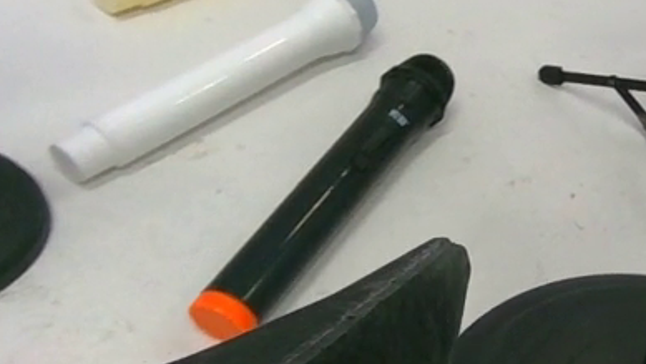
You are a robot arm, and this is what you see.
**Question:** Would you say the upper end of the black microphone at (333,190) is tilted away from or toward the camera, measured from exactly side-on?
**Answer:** Away.

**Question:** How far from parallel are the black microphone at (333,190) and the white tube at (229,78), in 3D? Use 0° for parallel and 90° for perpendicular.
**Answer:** 12 degrees.

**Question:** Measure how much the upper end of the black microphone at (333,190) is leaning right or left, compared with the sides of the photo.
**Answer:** 40 degrees right.

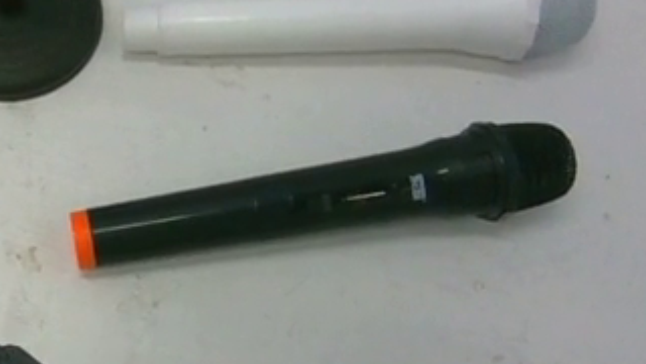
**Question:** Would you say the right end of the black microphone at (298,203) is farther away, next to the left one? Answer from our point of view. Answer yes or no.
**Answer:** Yes.

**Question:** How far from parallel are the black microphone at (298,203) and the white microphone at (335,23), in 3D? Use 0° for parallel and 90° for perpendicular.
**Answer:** 12 degrees.

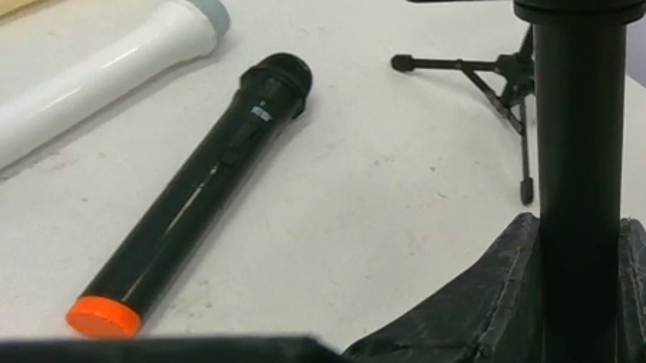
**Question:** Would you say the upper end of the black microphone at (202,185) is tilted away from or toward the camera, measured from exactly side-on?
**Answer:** Away.

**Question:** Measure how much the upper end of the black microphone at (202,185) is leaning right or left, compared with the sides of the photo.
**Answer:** 36 degrees right.

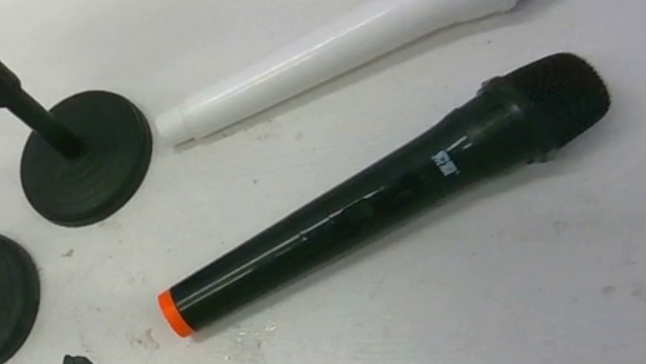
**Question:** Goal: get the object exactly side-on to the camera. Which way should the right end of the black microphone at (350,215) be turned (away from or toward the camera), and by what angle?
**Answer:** Turn it 1 degree away from the camera.

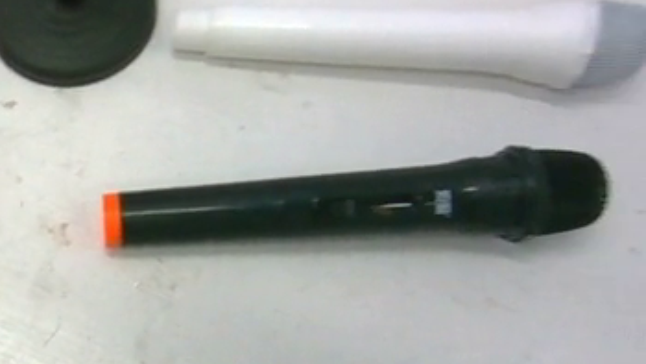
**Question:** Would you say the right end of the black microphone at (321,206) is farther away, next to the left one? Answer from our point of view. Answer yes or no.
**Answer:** Yes.

